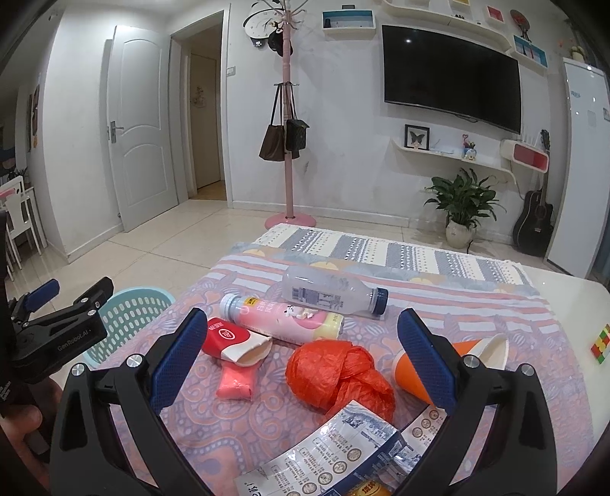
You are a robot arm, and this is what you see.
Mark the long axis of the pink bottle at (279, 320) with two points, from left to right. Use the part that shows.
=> (219, 304) and (340, 334)
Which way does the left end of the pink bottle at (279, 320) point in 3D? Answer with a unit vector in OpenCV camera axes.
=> x=-0.94, y=-0.11, z=0.32
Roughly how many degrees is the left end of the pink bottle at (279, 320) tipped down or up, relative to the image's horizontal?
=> 14° up
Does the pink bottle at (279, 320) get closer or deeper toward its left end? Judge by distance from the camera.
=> deeper
